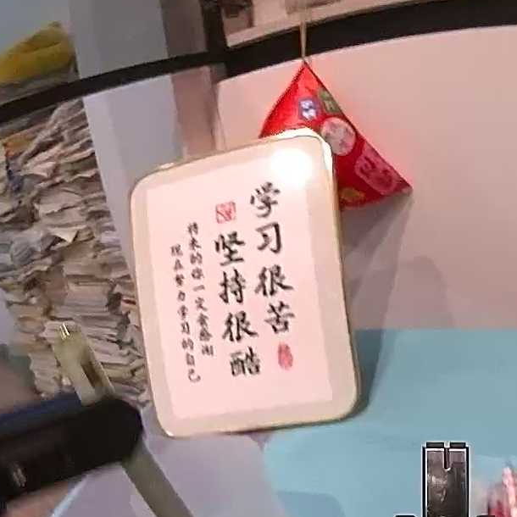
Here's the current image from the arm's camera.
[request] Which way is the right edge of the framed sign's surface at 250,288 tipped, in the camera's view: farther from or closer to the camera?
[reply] closer
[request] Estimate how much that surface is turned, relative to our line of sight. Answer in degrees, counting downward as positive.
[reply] -2
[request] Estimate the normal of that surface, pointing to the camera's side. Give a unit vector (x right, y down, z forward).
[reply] x=-0.34, y=-0.09, z=-0.94
